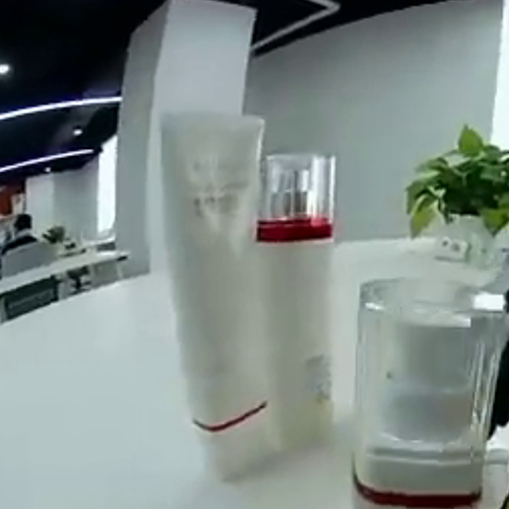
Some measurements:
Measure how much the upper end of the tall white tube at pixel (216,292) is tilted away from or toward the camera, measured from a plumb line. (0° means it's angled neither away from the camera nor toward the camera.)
3° away from the camera
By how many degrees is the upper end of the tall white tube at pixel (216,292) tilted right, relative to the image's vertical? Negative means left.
-4
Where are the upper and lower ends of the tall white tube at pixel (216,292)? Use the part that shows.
(216,109) and (241,475)
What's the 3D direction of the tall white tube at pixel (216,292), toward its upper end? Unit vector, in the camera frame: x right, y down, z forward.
x=-0.06, y=-1.00, z=-0.07
